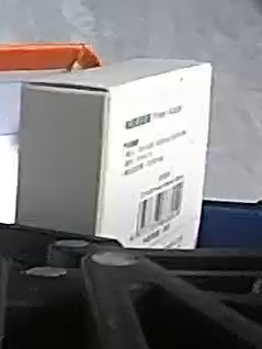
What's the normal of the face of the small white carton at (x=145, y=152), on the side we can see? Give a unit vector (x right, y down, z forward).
[0.85, 0.18, -0.49]
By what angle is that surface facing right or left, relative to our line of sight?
61° right
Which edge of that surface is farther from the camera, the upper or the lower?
the lower edge
